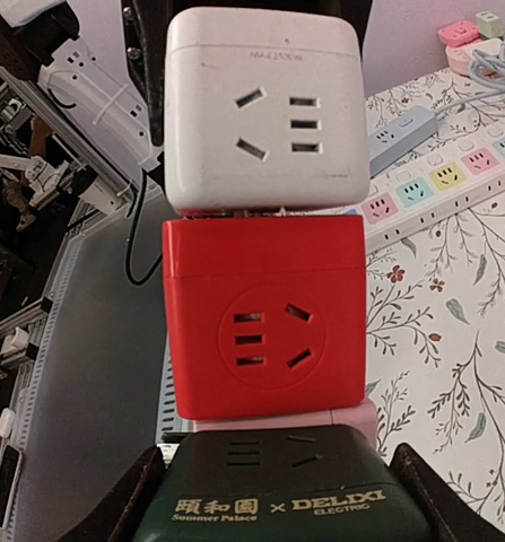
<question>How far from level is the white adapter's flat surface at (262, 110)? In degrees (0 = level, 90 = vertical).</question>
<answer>58 degrees</answer>
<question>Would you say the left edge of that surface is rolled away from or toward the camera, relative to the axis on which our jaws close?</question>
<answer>Toward the camera</answer>
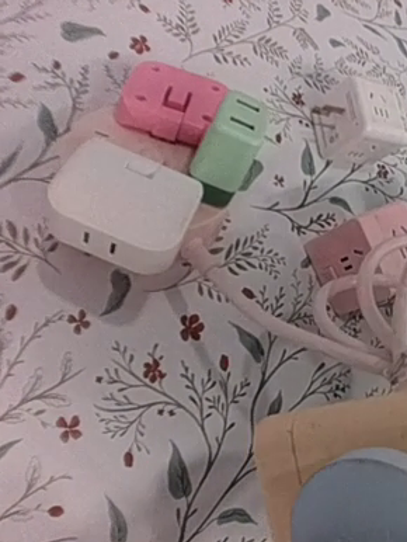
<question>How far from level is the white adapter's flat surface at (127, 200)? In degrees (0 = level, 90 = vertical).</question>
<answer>18 degrees</answer>
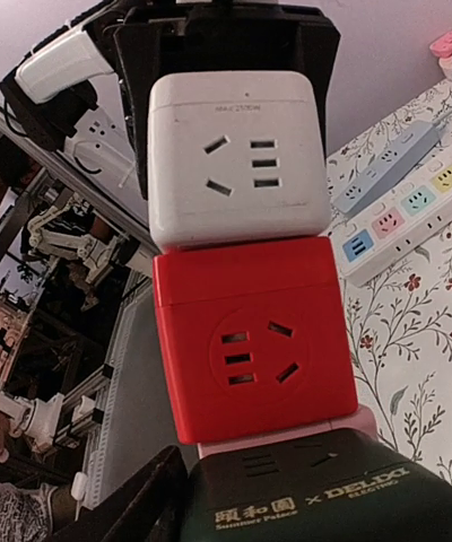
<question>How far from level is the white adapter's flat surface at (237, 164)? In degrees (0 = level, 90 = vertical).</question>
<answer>63 degrees</answer>
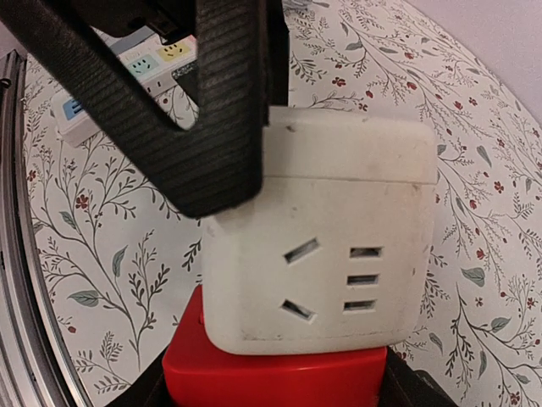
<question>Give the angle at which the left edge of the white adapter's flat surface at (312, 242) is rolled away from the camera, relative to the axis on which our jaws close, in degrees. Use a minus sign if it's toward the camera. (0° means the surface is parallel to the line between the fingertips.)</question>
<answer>-3</answer>
